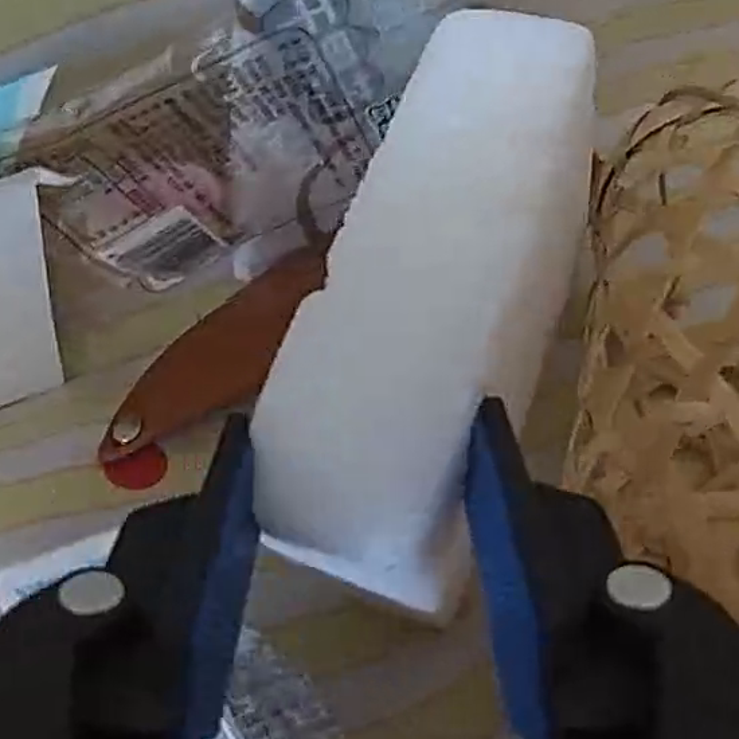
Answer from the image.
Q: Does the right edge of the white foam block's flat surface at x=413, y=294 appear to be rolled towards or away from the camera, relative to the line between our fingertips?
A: Towards
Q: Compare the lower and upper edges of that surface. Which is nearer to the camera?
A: Lower
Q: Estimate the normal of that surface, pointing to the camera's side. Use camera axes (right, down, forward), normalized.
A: [-0.14, -0.35, -0.92]
